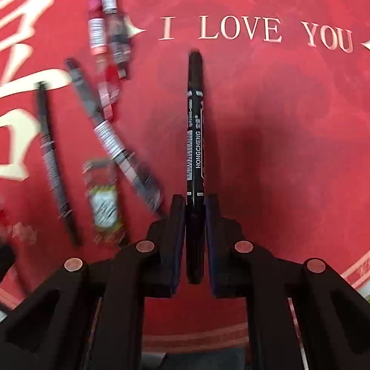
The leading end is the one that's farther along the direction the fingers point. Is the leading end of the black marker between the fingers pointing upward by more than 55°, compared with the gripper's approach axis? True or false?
True
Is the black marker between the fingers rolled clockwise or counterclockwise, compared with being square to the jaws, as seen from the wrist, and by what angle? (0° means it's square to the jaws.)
0°
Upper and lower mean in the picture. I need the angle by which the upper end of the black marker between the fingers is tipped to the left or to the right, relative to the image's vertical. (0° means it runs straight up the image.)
0°
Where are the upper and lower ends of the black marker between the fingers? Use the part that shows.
(194, 51) and (196, 284)
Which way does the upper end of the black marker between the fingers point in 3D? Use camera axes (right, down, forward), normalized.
[0.00, -1.00, -0.01]
